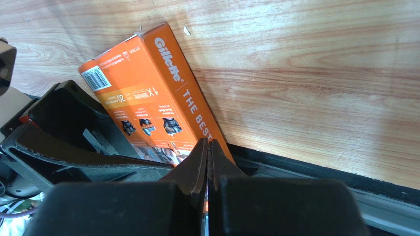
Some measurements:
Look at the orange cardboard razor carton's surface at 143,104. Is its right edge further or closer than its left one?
Closer.

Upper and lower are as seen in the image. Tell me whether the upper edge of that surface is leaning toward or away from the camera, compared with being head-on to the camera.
Toward the camera.

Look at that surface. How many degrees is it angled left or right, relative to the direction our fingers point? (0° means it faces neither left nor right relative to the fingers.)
29° left.

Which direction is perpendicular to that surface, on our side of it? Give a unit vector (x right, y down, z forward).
[-0.48, 0.59, -0.65]

